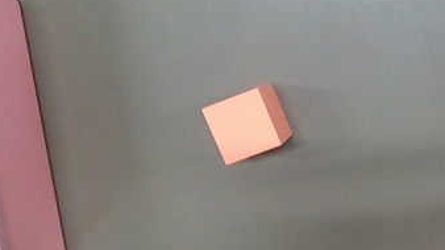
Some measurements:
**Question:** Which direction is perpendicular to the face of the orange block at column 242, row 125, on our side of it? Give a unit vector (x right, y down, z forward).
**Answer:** [-0.29, 0.15, -0.95]

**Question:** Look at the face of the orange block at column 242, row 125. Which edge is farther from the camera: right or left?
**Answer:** left

